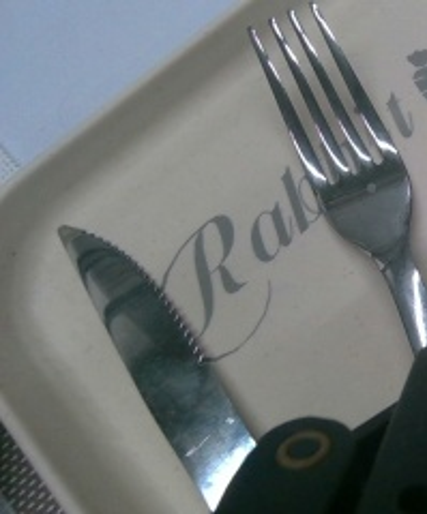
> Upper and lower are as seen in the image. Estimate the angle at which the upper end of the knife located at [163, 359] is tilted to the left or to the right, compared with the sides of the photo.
Left by 30 deg
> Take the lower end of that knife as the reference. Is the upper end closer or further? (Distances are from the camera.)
Further
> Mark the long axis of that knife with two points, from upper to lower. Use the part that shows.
[81, 219] and [240, 491]
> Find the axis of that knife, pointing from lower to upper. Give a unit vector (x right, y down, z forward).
x=-0.44, y=-0.75, z=0.49
